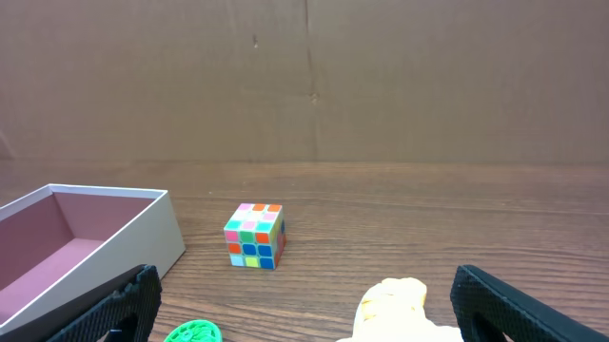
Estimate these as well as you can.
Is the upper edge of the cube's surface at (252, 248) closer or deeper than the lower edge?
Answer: closer
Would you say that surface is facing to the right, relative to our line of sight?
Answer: no
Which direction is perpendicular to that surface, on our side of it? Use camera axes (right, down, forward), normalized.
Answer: x=-0.19, y=0.42, z=-0.89
